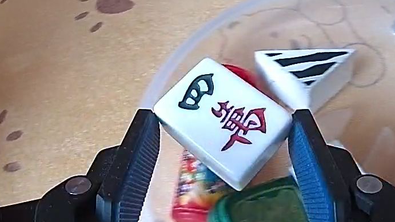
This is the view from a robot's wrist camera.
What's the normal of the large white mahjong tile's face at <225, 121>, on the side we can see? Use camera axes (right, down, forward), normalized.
[-0.13, -0.42, -0.90]

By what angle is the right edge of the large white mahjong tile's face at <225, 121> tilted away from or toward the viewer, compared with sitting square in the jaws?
toward by 4°

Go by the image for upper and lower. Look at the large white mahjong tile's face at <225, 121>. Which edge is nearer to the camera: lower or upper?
lower

